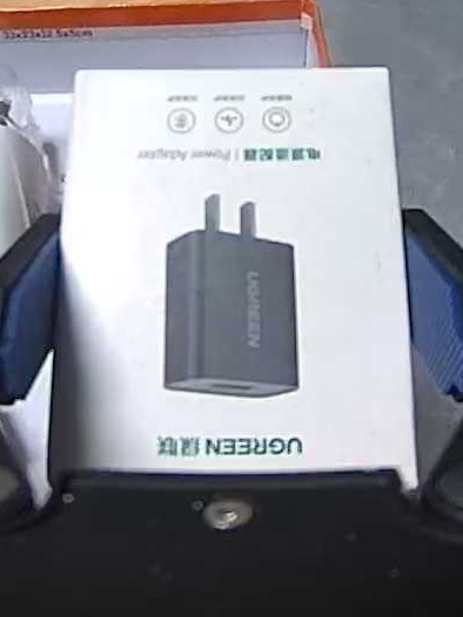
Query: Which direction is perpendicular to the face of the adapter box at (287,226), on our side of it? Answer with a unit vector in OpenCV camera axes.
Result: [0.00, -0.30, -0.95]
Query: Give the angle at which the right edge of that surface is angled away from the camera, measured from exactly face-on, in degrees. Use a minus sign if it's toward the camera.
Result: 4
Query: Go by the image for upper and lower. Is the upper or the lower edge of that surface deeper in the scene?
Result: The upper edge.
